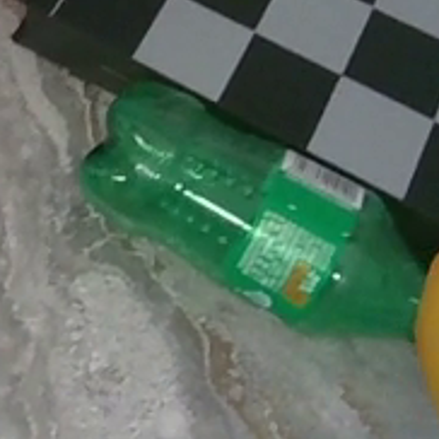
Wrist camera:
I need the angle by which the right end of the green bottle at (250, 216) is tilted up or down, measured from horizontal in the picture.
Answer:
down by 28°
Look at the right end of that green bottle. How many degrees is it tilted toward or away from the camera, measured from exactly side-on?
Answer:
away from the camera by 2°
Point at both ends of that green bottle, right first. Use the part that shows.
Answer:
(425, 309) and (96, 134)
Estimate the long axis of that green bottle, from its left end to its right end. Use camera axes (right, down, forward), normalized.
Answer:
[0.89, 0.46, 0.01]
